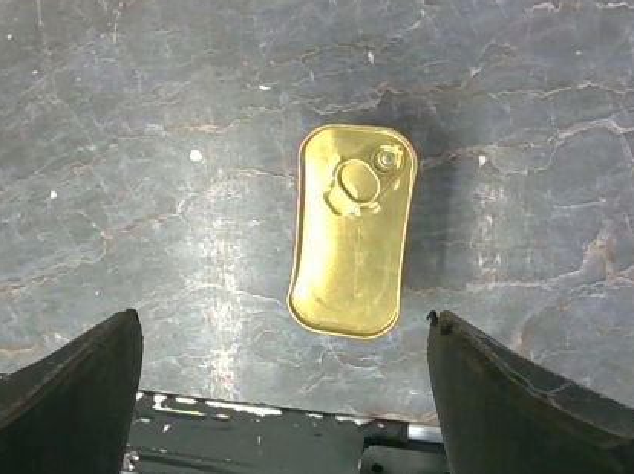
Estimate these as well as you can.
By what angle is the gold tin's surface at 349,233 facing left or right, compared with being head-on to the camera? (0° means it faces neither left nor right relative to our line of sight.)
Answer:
8° left
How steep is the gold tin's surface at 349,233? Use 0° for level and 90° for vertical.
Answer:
1°
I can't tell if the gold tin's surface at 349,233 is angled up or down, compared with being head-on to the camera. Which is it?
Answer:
down
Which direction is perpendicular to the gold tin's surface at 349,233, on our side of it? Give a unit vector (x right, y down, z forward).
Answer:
x=-0.19, y=0.16, z=-0.97
